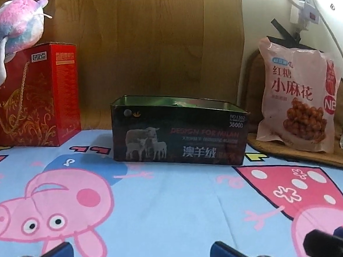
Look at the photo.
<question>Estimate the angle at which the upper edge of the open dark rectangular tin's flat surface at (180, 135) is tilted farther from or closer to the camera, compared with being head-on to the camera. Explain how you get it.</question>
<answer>Normal (right, down, forward): [0.07, 0.25, -0.96]
Result: Closer by 17°</answer>
